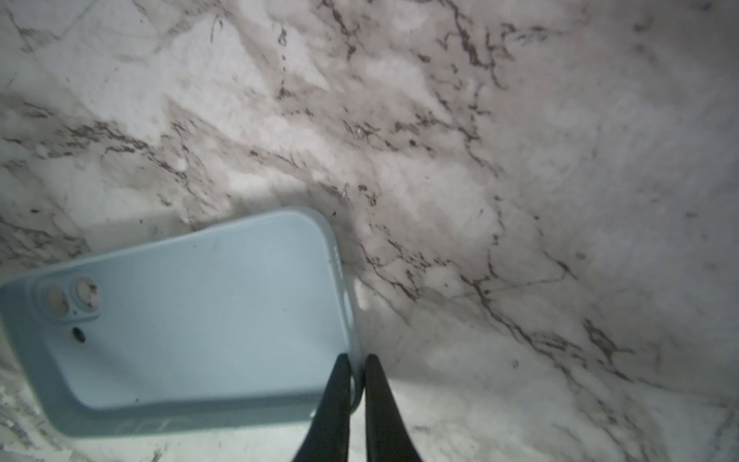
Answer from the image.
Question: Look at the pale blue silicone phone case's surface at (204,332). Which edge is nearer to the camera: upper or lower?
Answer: upper

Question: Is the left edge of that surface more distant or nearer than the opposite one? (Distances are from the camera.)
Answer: more distant

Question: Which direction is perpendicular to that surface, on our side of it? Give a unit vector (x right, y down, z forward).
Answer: x=-0.12, y=0.20, z=-0.97

